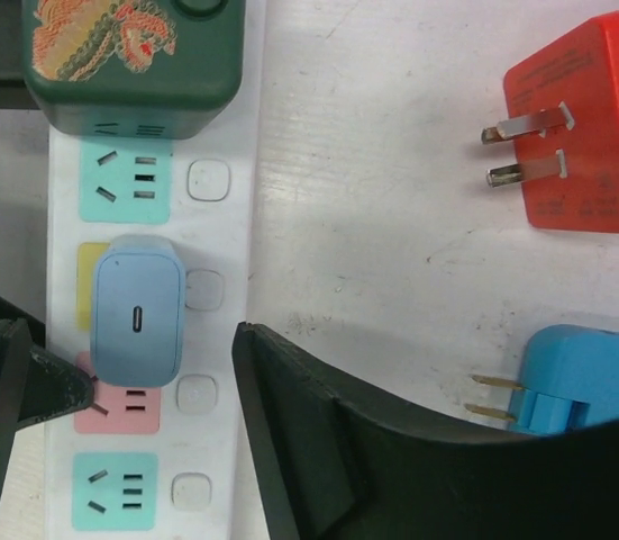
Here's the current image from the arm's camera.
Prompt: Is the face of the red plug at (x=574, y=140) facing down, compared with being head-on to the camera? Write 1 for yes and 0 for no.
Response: 1

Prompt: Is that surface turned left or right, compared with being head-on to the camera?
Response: left

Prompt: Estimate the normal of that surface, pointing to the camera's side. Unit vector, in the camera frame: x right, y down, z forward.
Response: (-0.98, 0.19, -0.04)

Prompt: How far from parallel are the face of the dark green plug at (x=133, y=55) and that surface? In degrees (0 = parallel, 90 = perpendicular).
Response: 72°

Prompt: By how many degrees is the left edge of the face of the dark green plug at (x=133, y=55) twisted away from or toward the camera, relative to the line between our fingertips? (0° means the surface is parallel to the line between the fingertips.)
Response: toward the camera by 4°

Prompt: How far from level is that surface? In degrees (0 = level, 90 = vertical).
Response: 21°

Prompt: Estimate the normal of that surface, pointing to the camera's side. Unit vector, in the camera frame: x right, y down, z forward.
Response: (0.39, 0.18, -0.90)

